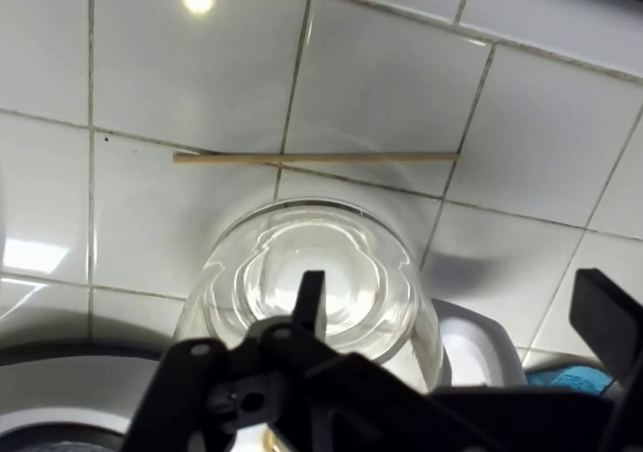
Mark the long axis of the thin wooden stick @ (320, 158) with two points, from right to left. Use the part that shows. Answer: (458, 157) and (173, 159)
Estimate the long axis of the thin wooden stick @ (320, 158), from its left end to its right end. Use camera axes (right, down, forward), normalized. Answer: (1.00, -0.02, 0.02)
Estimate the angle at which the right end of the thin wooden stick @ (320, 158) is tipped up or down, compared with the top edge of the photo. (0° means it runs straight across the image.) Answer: 0 degrees
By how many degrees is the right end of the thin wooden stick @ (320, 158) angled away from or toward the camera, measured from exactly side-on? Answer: 1 degree away from the camera
